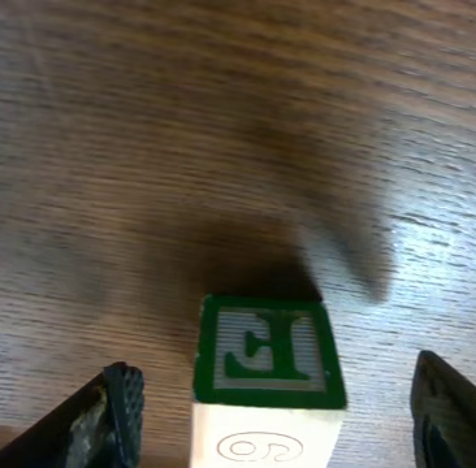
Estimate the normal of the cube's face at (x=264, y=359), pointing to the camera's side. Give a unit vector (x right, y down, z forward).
x=0.06, y=-0.83, z=-0.56
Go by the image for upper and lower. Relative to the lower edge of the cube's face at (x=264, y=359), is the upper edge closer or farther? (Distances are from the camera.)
farther
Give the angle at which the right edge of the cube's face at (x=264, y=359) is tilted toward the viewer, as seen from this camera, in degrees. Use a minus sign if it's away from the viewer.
-7
